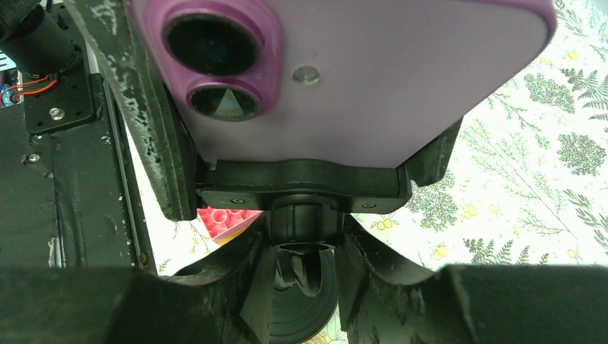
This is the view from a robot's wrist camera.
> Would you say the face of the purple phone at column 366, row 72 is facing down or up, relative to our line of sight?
Down.
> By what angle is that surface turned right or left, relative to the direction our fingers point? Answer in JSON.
{"direction": "none", "degrees": 0}
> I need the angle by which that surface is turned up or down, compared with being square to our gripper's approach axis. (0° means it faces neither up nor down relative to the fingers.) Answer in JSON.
{"direction": "down", "degrees": 19}
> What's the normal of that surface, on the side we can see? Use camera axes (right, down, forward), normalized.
[0.00, 0.93, -0.37]
